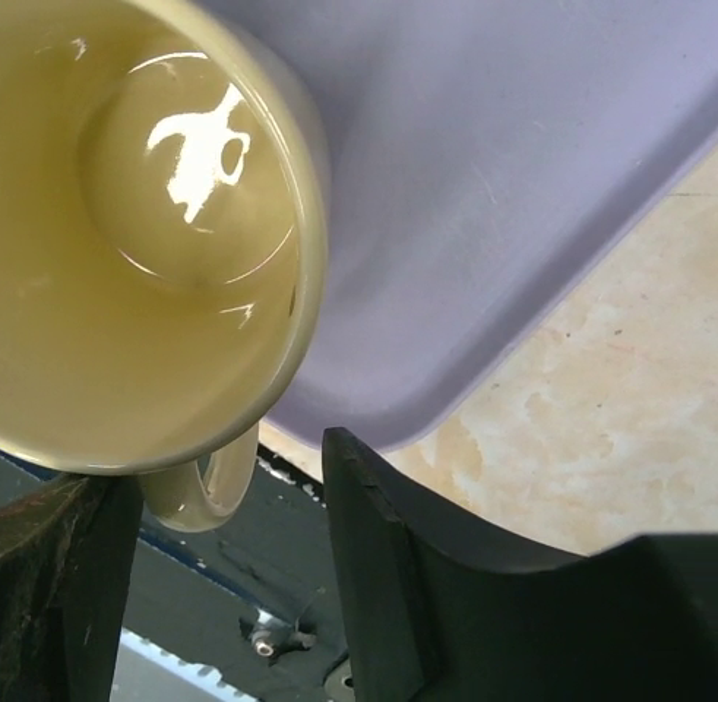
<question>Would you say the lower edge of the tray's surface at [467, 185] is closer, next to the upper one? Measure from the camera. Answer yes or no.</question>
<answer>No.</answer>
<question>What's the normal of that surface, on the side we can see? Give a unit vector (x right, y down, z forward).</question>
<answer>(0.02, 0.42, -0.91)</answer>
